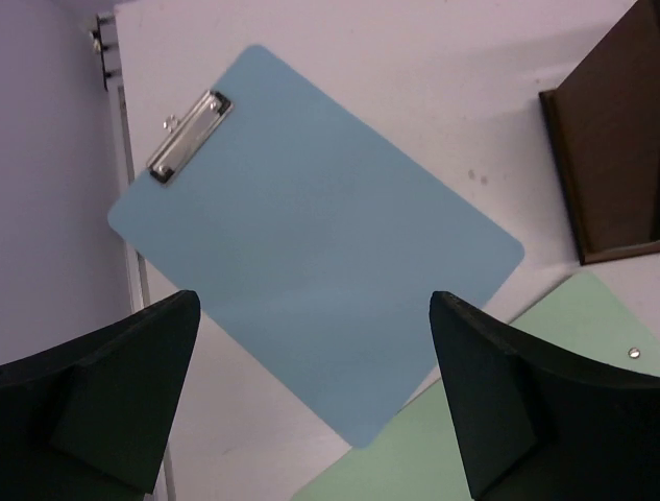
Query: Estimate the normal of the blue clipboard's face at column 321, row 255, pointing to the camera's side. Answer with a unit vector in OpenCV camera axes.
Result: x=-0.10, y=-0.10, z=-0.99
